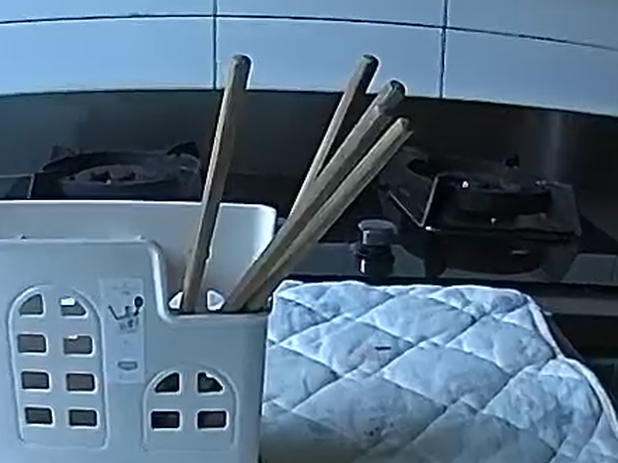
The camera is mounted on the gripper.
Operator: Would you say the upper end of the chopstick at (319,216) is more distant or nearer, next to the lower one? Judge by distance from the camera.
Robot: Nearer
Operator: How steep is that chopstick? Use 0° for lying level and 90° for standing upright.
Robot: 49°
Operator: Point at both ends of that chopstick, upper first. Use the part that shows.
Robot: (408,123) and (230,311)
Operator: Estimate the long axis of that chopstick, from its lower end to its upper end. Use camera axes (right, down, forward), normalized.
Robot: x=0.55, y=-0.59, z=-0.59
